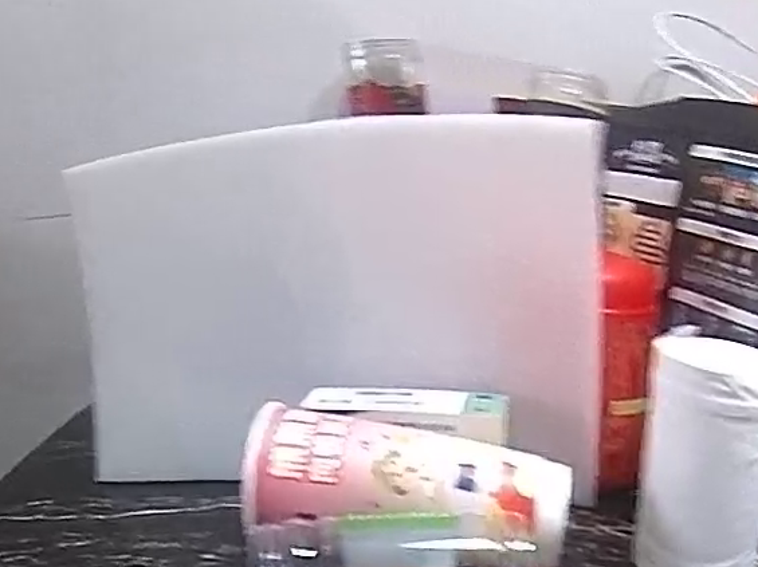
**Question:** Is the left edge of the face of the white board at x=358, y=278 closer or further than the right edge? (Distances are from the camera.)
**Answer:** further

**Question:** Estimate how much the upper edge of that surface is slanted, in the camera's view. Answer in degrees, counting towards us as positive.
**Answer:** 6

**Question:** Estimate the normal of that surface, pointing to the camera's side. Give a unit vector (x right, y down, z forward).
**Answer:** x=-0.29, y=0.11, z=-0.95

